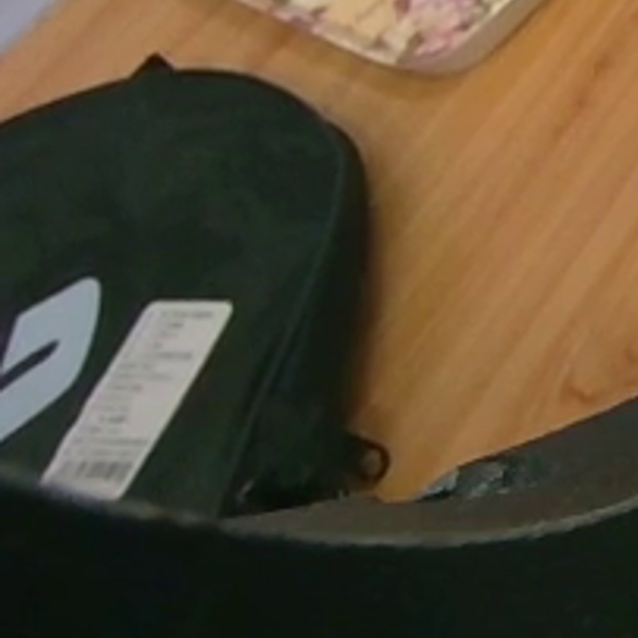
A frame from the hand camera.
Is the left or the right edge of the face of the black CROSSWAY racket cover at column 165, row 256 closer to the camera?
The right edge
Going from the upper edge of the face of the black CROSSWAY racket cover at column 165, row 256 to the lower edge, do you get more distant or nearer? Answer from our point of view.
Nearer
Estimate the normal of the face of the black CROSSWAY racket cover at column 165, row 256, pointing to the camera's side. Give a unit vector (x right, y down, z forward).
x=-0.68, y=-0.41, z=-0.61
